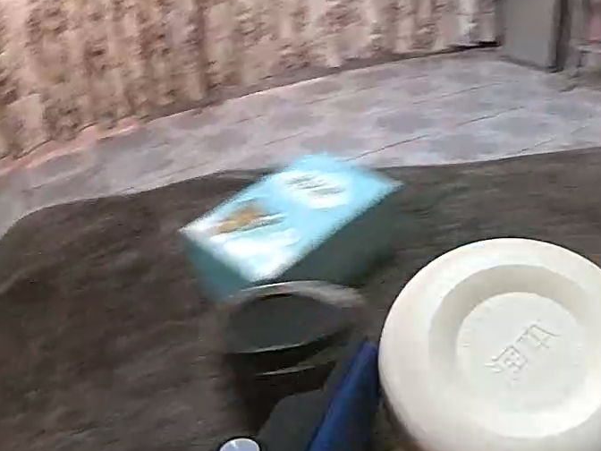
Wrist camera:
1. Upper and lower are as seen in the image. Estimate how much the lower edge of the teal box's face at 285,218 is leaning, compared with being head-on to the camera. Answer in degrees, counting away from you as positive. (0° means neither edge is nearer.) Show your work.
Normal (right, down, forward): [-0.11, -0.79, -0.61]
Result: -53
